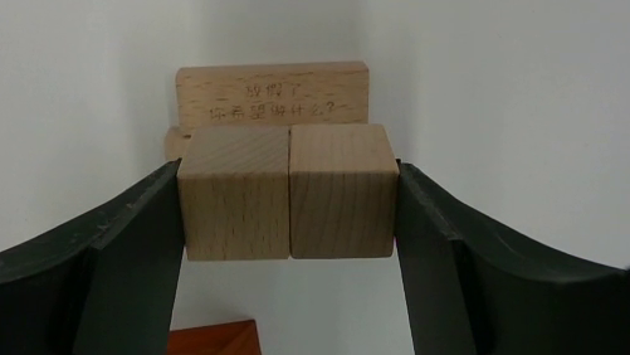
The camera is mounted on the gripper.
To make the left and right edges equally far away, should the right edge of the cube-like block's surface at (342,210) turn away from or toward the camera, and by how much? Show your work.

Normal (right, down, forward): x=0.01, y=0.53, z=-0.85
Result: Turn it toward the camera by 4°.

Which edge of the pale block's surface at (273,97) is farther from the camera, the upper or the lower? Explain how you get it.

Normal (right, down, forward): x=0.08, y=0.43, z=-0.90
Result: The lower edge.

